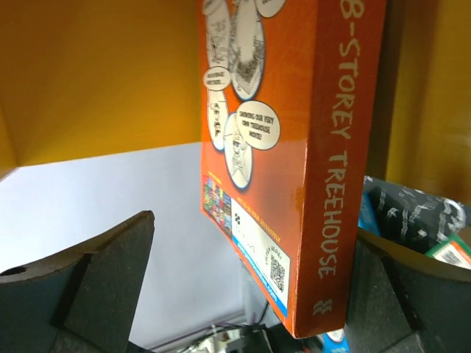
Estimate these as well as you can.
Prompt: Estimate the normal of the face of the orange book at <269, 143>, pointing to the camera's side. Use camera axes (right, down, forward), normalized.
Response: x=-0.93, y=0.11, z=-0.34

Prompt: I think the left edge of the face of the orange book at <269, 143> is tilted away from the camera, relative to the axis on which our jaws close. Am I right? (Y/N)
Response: Y

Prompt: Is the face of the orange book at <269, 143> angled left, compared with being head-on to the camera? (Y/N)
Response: Y

